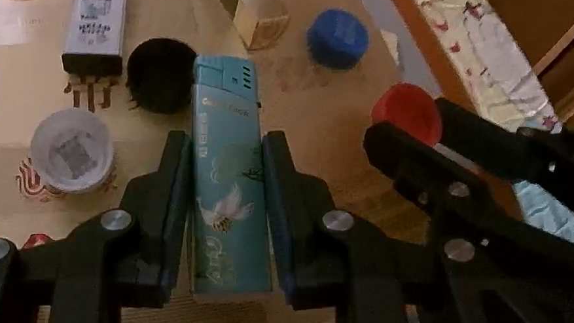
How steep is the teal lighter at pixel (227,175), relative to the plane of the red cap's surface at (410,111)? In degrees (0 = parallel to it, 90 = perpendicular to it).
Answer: 18°.
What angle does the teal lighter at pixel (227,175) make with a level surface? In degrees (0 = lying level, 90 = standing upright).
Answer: 1°.
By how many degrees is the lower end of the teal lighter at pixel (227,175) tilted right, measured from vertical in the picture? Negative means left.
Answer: 3
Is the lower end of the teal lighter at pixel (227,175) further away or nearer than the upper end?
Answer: Nearer.
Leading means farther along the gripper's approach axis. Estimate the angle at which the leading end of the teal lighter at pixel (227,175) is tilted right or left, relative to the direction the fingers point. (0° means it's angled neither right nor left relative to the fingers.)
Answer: 3° left.
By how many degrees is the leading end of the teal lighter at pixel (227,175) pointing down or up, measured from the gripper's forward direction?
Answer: 36° up.
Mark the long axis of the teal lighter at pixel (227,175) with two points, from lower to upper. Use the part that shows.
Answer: (233,294) and (221,55)
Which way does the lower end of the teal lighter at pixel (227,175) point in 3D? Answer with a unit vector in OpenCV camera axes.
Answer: (0.12, 0.93, -0.35)
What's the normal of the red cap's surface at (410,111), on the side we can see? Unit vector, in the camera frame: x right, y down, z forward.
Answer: (0.28, -0.06, -0.96)
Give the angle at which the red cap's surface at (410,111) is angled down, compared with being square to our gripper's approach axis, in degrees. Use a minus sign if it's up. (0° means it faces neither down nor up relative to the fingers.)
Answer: -36
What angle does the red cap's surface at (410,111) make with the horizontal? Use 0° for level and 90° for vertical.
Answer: 20°.
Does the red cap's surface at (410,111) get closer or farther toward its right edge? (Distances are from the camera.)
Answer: Farther.
